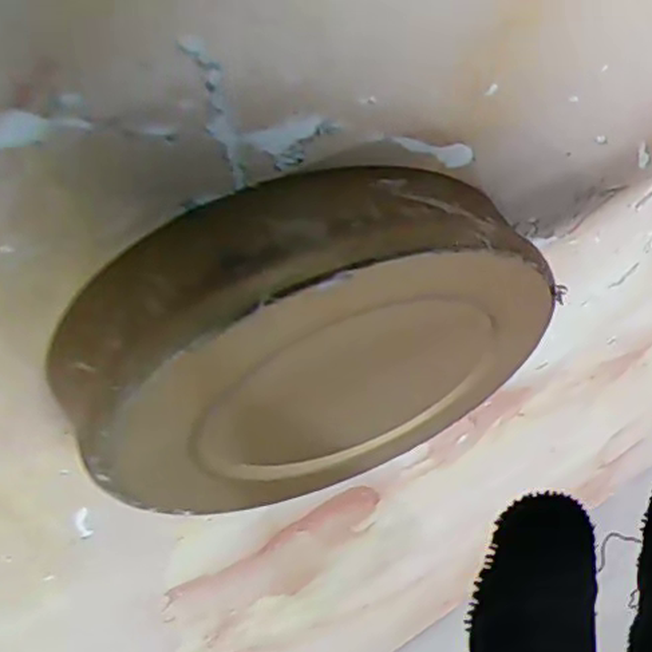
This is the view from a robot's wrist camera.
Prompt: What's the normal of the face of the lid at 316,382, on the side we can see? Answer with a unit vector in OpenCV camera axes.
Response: (0.43, 0.74, -0.51)

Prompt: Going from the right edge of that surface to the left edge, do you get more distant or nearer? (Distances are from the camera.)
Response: nearer

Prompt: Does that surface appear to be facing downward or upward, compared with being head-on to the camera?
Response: downward

